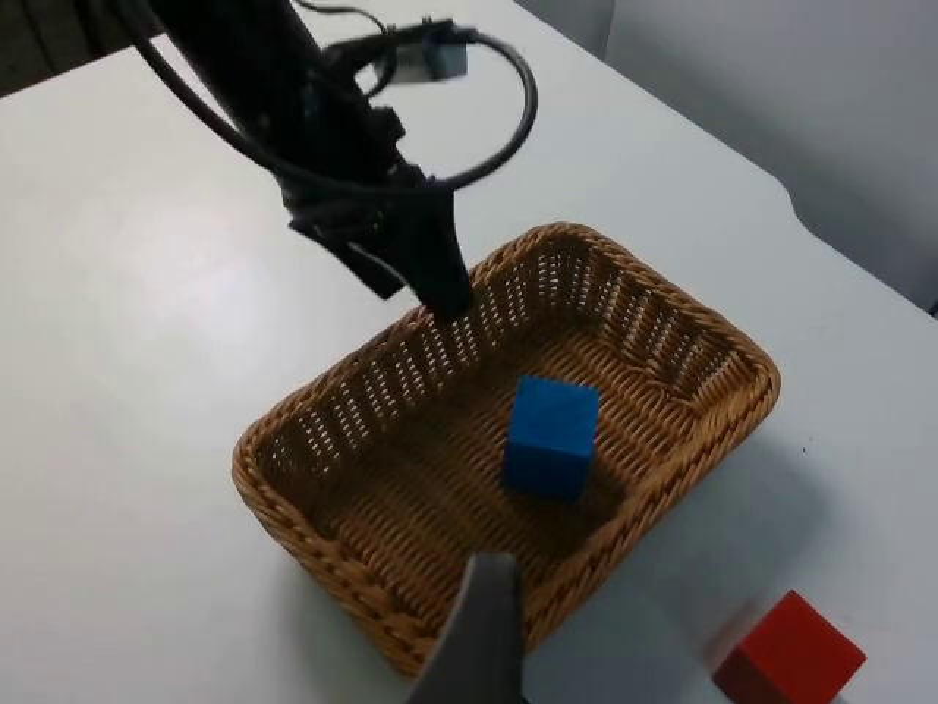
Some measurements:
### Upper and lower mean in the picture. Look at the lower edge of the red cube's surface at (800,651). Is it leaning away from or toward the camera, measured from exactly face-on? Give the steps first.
Normal (right, down, forward): x=0.06, y=-0.60, z=-0.80
Result: toward the camera

